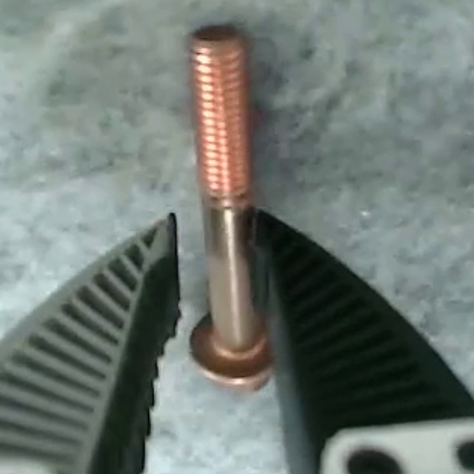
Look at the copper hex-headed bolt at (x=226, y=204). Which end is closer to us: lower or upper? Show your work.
Ends: upper (x=221, y=26); lower (x=231, y=390)
Axis, lower to upper (right, down, forward): x=-0.02, y=-0.83, z=-0.56
Result: Upper
